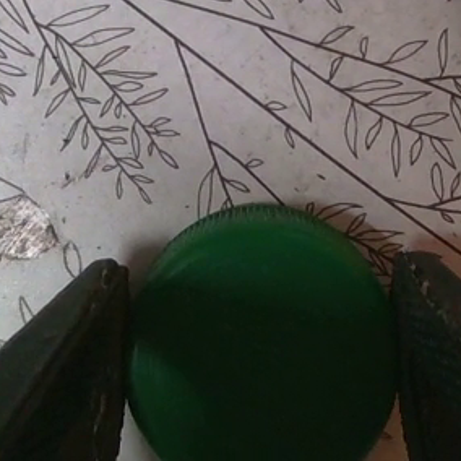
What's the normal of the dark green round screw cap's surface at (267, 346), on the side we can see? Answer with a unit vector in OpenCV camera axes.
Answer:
(-0.05, 0.16, -0.99)
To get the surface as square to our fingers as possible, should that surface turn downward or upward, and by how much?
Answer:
Turn it 31° down.
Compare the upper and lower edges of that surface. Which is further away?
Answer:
Lower.
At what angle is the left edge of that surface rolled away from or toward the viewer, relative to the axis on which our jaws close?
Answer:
0°.
